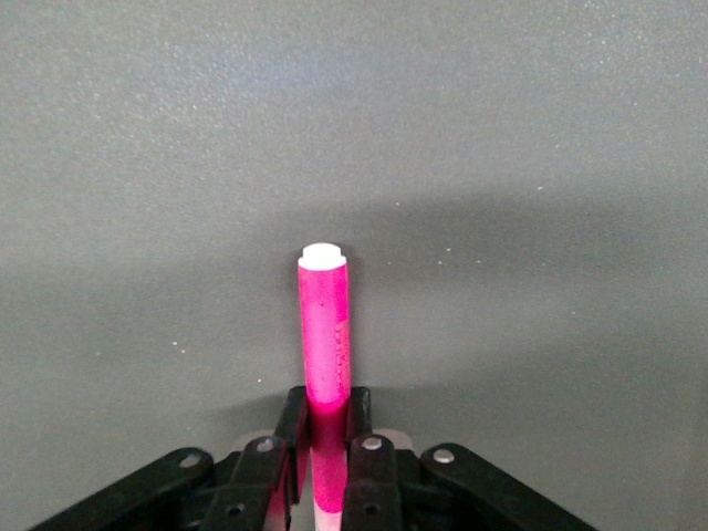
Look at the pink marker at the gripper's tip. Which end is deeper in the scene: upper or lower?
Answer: lower
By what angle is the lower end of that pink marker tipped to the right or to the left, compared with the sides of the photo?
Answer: 1 degree right
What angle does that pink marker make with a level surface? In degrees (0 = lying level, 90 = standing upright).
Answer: 1 degree
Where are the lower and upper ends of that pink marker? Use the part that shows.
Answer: (331, 530) and (323, 243)
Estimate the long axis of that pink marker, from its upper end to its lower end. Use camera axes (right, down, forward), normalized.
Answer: [0.01, 0.97, 0.26]
